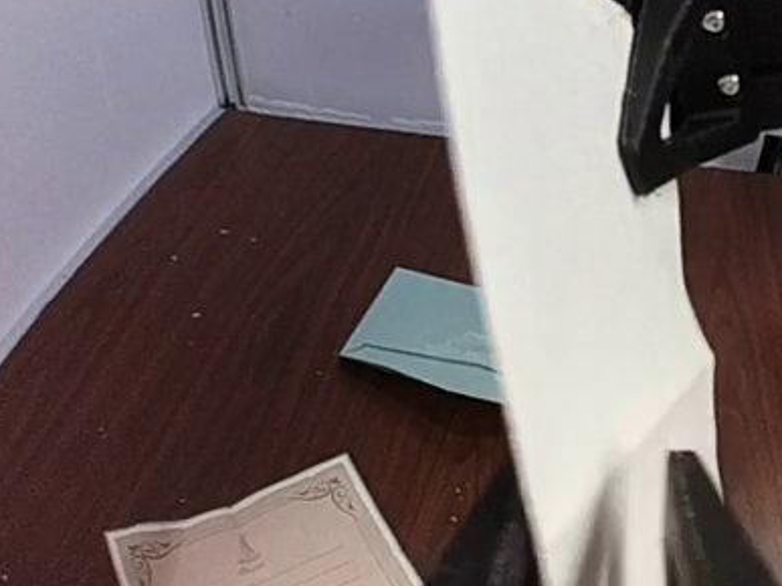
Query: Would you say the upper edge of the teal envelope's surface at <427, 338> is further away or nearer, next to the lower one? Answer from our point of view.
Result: Further away.
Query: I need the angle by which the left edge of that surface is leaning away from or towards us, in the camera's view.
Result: Away by 6 degrees.
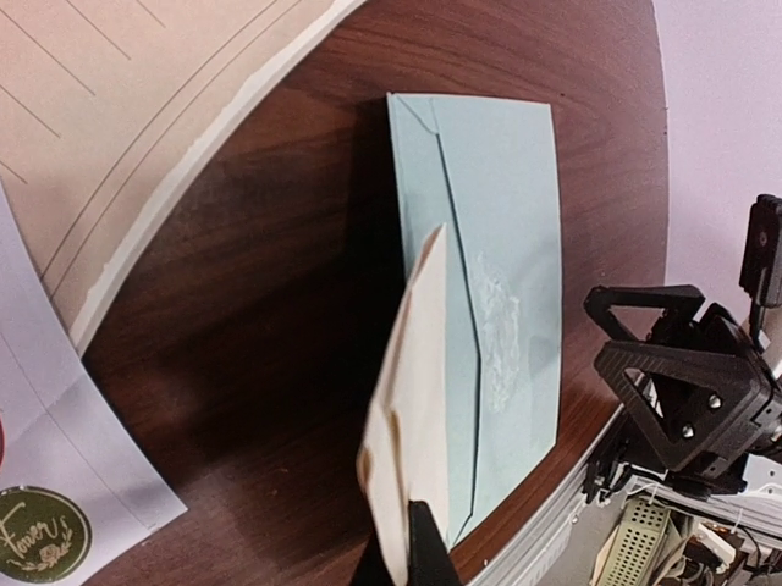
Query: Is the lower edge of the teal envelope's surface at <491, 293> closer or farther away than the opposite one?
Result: Farther away.
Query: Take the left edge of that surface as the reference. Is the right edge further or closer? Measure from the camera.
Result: Further.
